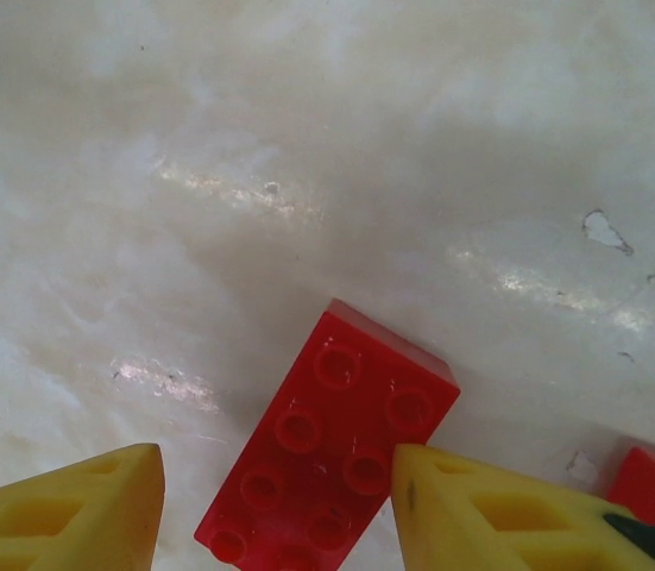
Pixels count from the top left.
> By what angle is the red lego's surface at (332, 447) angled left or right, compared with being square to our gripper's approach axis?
left by 11 degrees
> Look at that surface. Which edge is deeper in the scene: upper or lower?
lower
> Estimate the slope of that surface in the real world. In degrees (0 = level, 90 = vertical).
2 degrees
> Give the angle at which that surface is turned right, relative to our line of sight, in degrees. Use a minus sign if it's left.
-4
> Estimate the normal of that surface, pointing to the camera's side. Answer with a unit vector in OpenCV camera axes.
x=-0.07, y=0.14, z=-0.99
